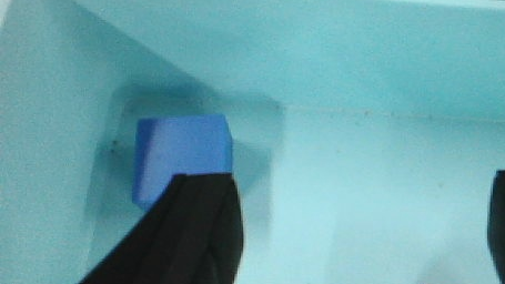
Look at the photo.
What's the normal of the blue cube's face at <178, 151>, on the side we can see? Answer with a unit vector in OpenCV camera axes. (-0.11, -0.34, -0.94)
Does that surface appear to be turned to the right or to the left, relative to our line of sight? left
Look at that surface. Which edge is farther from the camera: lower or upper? upper
